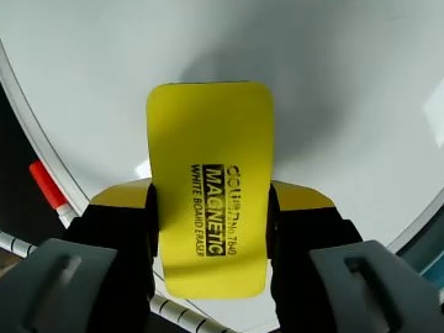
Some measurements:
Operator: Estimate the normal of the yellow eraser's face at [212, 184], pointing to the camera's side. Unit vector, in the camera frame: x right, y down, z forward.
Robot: (0.04, 0.23, -0.97)
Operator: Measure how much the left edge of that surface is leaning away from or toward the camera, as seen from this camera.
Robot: 0 degrees.
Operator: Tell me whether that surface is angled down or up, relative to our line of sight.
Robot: Down.
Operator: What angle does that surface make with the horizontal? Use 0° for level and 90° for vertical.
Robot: 5 degrees.
